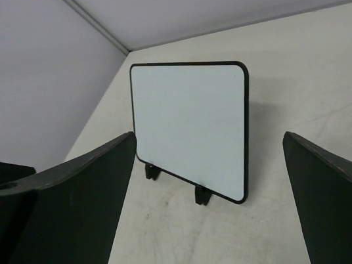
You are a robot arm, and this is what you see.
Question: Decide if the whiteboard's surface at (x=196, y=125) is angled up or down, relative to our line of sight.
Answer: down

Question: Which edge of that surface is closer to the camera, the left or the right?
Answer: right

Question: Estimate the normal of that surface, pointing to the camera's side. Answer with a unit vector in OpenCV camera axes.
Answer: (-0.74, 0.19, -0.65)

